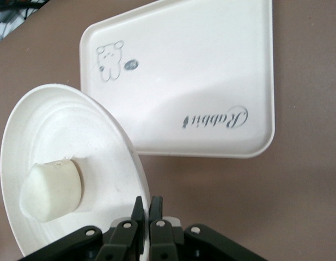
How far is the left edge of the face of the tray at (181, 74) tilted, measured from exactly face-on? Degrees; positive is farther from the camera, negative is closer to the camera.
24
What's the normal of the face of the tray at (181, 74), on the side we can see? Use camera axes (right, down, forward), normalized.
[-0.45, 0.02, -0.89]
